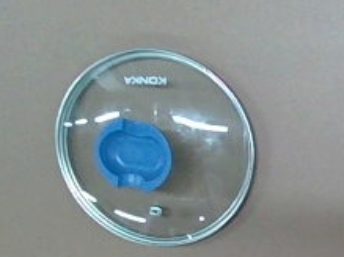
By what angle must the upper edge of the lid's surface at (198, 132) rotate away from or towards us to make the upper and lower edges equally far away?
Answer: Turn it 4° away from us.
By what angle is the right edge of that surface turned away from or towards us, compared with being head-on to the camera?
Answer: 19° towards us.
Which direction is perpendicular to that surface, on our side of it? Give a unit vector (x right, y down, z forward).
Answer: [-0.36, 0.05, -0.93]
